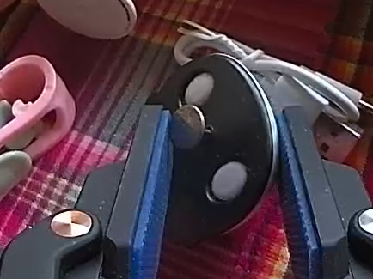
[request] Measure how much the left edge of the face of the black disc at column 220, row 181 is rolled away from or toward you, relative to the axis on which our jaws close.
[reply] away by 28 degrees
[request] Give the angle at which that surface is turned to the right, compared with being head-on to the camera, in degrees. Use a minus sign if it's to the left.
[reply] -28
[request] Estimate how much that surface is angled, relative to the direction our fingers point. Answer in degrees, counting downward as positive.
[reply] -28
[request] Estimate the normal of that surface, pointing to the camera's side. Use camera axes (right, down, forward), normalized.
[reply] (-0.52, 0.05, -0.86)
